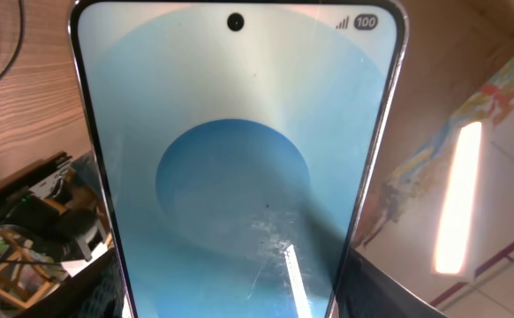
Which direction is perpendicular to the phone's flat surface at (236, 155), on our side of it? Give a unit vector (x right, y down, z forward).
[0.03, 0.38, -0.92]
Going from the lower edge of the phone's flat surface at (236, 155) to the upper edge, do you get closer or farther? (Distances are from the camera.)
Closer
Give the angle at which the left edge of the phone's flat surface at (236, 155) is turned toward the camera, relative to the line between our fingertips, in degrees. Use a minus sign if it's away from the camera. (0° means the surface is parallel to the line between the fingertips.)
-3
